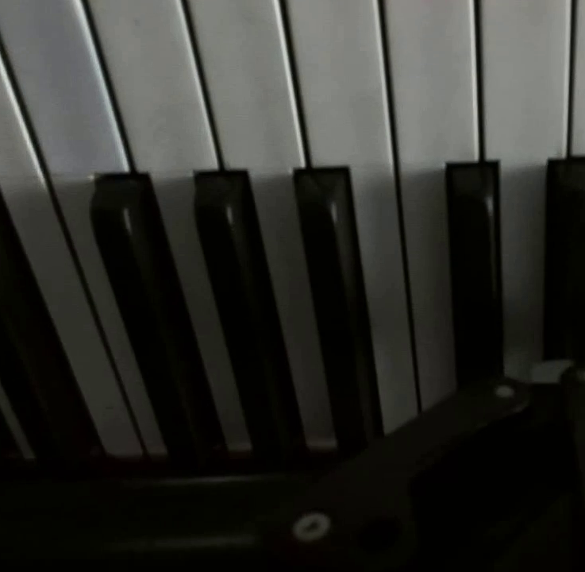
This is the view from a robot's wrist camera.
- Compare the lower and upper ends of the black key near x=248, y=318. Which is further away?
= The lower end.
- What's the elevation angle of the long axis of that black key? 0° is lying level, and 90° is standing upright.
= 2°.
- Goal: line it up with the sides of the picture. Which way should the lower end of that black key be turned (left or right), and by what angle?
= Turn it left by 13°.
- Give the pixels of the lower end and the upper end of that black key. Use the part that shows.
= x=280, y=462 and x=215, y=171
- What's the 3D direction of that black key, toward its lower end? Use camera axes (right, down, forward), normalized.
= x=0.15, y=0.89, z=0.43
